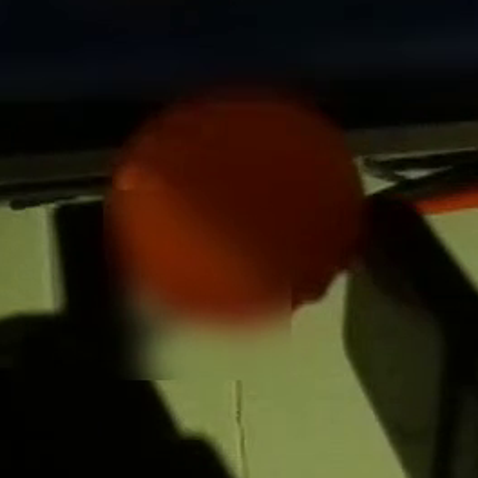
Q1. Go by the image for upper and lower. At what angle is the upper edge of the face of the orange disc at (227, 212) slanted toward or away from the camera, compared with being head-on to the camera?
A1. 5° away

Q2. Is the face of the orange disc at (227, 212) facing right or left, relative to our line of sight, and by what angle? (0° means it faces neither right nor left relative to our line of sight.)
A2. 10° right

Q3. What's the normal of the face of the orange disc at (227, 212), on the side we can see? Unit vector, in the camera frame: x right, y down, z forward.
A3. x=0.19, y=-0.07, z=-0.98

